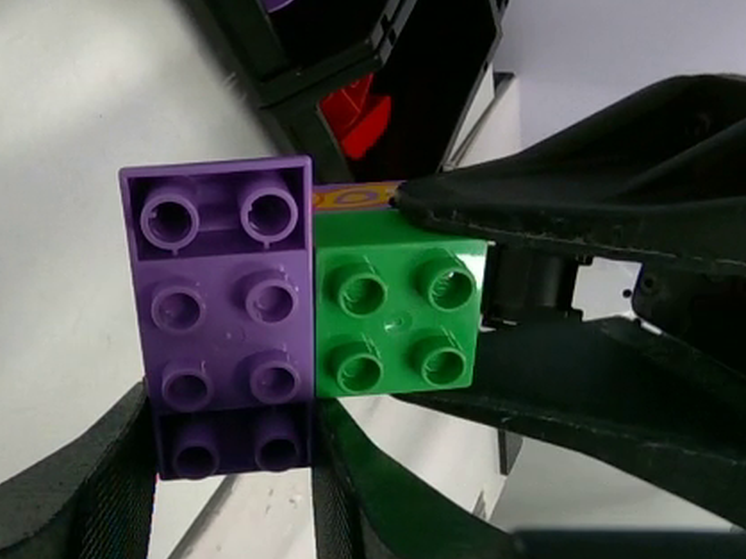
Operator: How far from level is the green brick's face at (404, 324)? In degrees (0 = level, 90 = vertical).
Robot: 50°
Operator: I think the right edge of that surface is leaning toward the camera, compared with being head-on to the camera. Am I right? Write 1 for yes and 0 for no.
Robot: 0
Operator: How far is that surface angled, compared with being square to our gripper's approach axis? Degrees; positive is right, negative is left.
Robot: 6
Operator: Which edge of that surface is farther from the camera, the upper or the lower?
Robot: the lower edge
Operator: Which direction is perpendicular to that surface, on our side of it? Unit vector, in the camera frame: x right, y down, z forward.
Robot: [0.23, 0.40, -0.89]
